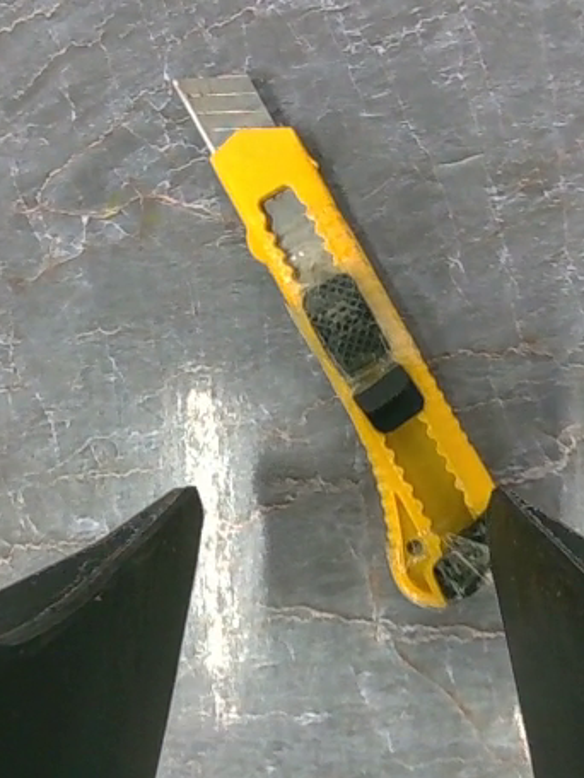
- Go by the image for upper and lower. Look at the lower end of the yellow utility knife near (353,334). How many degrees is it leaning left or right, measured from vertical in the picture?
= 28 degrees right.
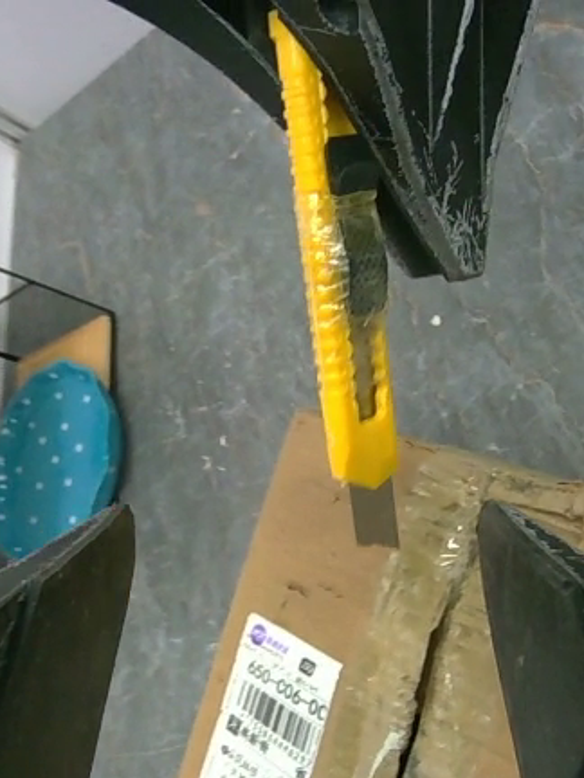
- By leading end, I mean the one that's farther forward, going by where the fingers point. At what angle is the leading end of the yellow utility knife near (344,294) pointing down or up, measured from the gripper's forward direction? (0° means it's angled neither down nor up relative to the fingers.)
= 54 degrees up.
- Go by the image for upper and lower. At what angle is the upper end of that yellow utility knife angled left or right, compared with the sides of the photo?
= 7 degrees left.
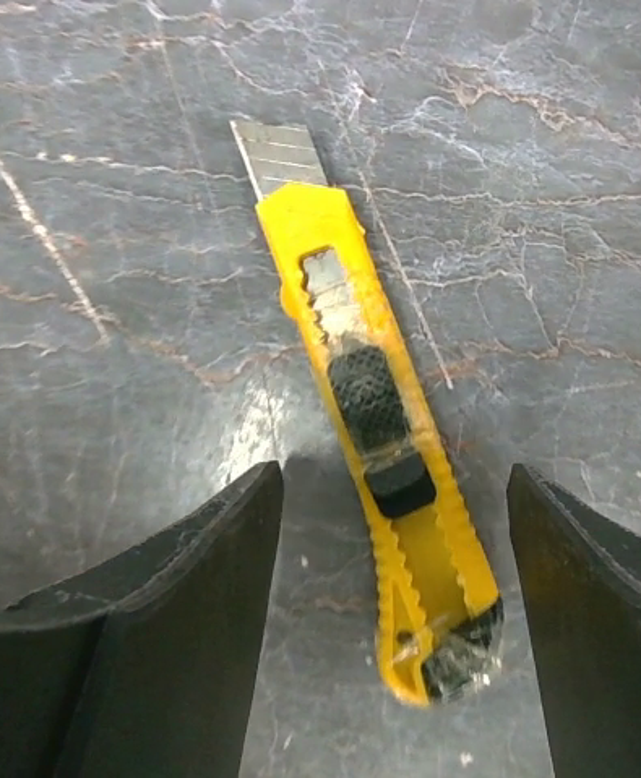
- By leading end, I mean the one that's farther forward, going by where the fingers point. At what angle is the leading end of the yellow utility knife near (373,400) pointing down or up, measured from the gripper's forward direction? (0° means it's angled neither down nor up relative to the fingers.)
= 36 degrees up.
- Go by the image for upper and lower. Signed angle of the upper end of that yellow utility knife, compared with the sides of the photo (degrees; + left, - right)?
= 19
